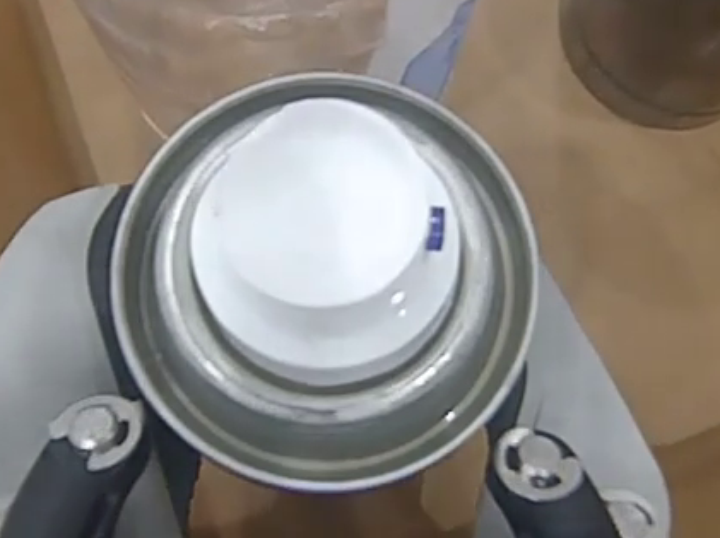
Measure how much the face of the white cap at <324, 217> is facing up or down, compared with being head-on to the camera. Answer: Up by 15°
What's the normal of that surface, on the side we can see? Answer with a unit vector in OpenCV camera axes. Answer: (0.03, -0.20, -0.98)
